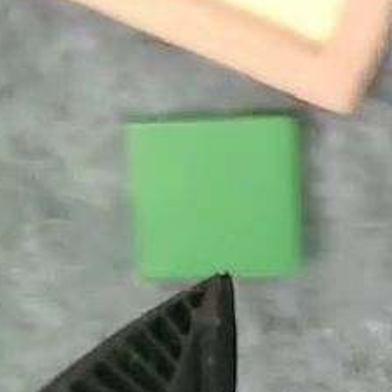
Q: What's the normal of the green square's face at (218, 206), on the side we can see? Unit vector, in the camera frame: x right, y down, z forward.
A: x=-0.13, y=0.25, z=-0.96
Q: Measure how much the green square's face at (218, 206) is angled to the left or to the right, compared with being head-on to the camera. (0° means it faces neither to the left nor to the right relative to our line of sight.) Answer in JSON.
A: {"direction": "left", "degrees": 6}
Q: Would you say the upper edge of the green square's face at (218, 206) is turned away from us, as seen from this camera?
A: No.
